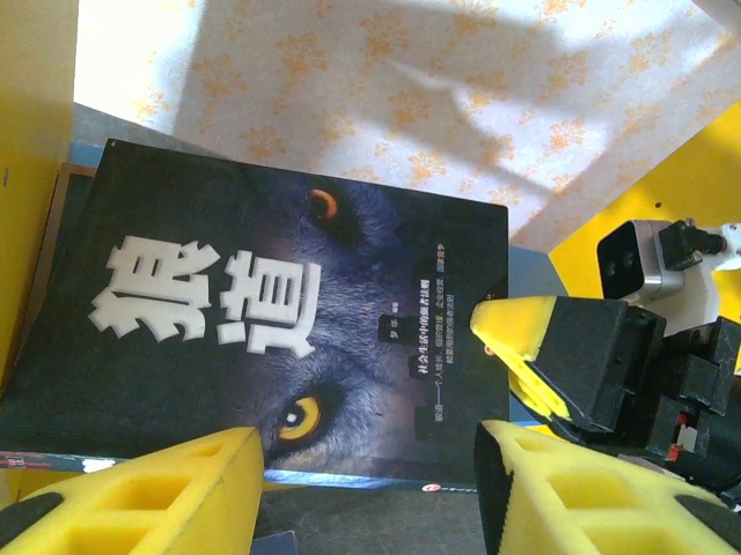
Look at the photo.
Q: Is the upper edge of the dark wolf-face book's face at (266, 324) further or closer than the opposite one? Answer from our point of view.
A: Further.
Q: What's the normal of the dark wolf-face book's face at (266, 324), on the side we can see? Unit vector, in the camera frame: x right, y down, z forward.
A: [0.23, -0.37, -0.90]
